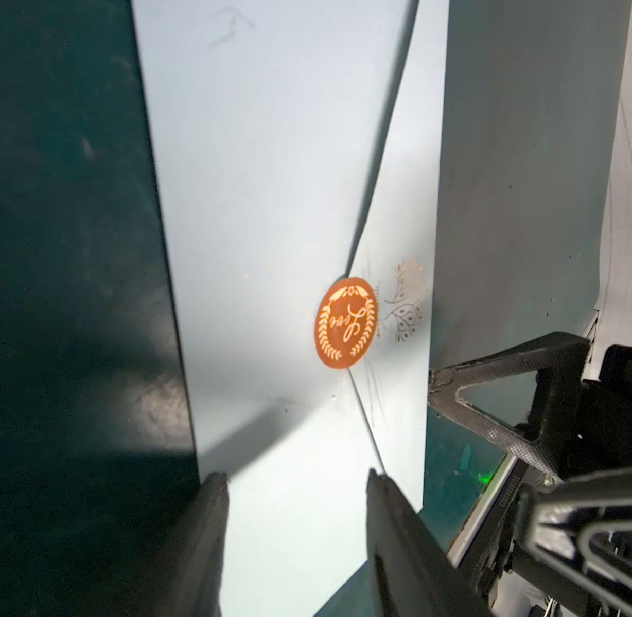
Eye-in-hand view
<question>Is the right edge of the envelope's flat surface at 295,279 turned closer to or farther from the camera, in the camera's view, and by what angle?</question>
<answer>40° farther</answer>
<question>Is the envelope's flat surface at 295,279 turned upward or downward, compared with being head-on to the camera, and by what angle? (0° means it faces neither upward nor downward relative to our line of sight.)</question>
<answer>11° down</answer>
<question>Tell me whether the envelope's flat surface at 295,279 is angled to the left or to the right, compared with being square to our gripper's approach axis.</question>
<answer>Right</answer>
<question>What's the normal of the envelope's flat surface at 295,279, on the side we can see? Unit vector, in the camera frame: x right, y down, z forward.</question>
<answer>x=0.68, y=0.21, z=-0.70</answer>
